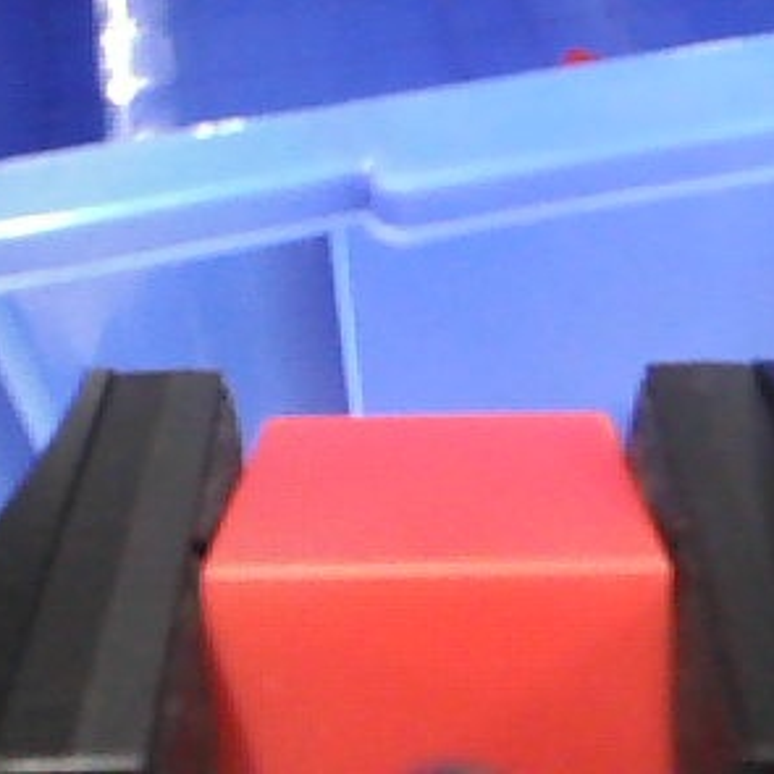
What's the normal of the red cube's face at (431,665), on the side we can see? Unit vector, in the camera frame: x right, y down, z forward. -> (-0.03, 0.49, -0.87)
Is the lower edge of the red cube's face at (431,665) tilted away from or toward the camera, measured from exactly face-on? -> Away
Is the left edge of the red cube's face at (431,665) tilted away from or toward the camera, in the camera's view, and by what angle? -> 0°
